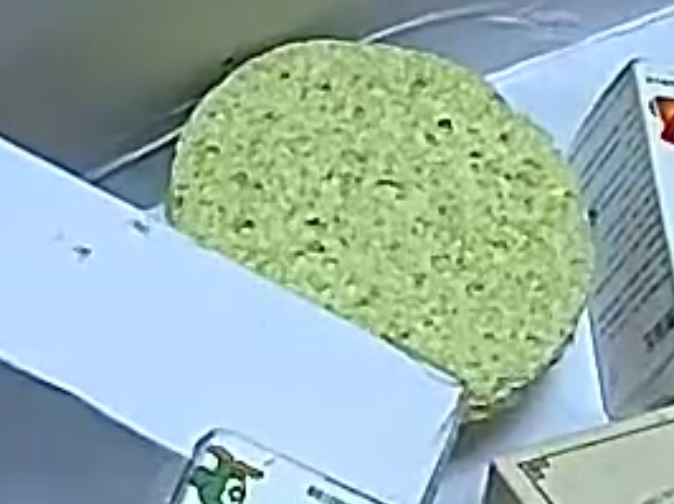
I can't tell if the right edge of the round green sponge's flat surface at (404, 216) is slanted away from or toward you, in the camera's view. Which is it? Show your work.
Normal (right, down, forward): (0.23, -0.53, -0.81)
Result: Away from me
